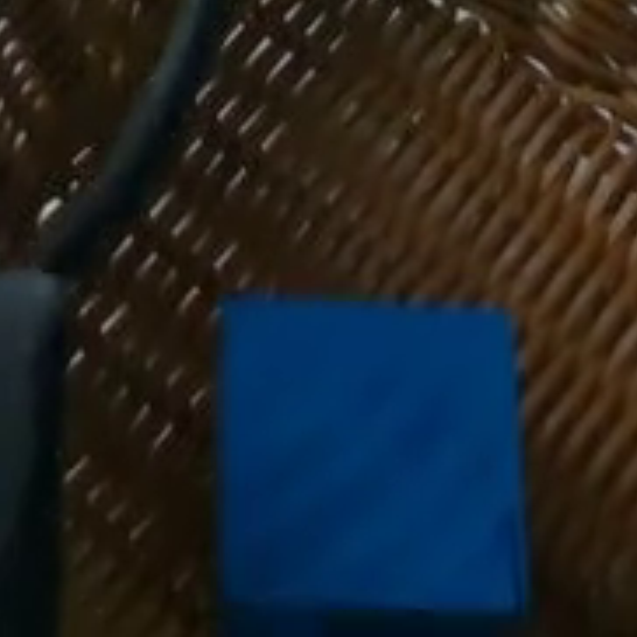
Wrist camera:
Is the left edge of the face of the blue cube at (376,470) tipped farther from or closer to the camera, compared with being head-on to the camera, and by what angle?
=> 3° closer to the camera
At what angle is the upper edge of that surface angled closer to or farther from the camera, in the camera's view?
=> 15° farther from the camera
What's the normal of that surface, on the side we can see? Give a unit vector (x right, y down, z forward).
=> (0.02, -0.31, -0.95)
